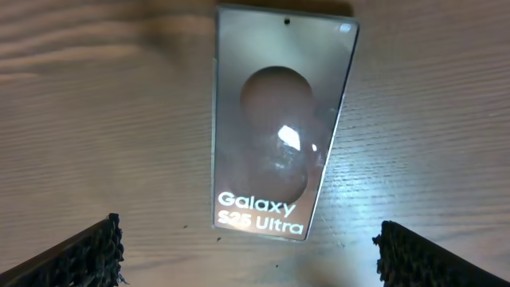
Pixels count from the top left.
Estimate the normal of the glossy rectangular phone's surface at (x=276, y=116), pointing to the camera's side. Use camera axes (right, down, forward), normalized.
(-0.12, 0.44, -0.89)
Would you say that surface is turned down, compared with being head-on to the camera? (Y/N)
Y
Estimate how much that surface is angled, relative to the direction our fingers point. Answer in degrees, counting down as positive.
0
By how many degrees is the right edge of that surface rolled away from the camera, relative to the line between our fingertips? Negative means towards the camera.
-6
